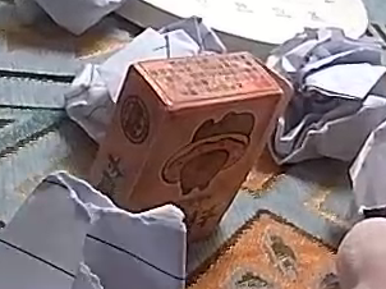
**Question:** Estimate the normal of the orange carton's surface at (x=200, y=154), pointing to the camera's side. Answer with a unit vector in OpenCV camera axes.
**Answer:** [0.54, 0.64, -0.55]

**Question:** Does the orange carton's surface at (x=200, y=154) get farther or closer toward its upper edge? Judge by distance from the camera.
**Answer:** Closer

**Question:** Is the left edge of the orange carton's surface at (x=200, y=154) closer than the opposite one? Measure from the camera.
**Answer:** Yes

